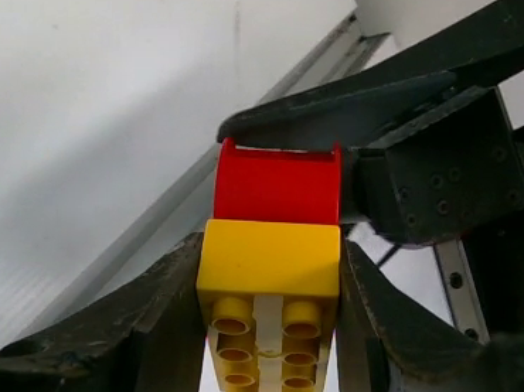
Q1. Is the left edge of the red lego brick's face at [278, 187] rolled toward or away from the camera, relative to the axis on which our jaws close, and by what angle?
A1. toward the camera by 2°

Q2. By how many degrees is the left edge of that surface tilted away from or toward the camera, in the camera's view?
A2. 0°

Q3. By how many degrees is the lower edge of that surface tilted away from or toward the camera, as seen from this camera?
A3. toward the camera by 15°

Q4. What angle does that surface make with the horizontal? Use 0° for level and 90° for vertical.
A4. 51°

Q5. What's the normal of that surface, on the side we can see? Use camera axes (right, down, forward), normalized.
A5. [-0.02, -0.25, -0.97]

